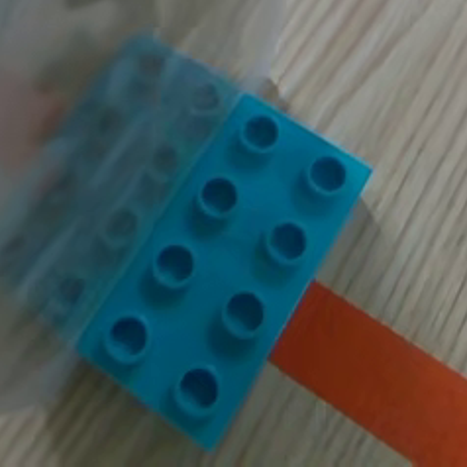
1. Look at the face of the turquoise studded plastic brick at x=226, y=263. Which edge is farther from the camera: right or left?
right
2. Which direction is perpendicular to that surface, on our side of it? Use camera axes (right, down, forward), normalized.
x=0.16, y=-0.11, z=-0.98
